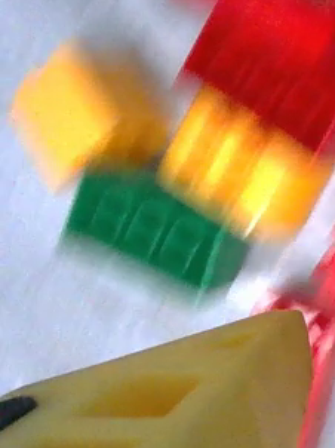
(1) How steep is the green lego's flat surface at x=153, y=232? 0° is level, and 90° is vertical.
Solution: 3°
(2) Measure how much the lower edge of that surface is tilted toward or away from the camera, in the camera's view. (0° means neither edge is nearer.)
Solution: 6° away
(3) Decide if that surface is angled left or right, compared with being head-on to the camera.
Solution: left
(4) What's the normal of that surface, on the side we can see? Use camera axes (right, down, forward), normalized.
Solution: x=-0.61, y=0.07, z=-0.79
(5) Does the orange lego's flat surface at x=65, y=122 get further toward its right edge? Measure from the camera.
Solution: no
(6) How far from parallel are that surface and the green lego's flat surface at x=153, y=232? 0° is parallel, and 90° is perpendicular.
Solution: 2°
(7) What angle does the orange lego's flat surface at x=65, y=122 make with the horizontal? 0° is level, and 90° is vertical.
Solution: 1°
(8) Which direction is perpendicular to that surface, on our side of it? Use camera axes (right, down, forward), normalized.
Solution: x=-0.63, y=0.09, z=-0.77
